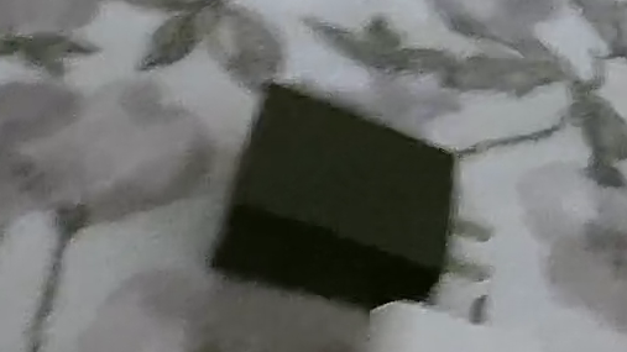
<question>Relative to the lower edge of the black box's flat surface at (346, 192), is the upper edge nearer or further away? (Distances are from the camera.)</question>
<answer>further away</answer>
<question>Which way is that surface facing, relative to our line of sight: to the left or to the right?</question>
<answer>right</answer>
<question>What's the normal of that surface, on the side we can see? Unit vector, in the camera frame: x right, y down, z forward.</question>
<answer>(0.33, -0.53, -0.78)</answer>
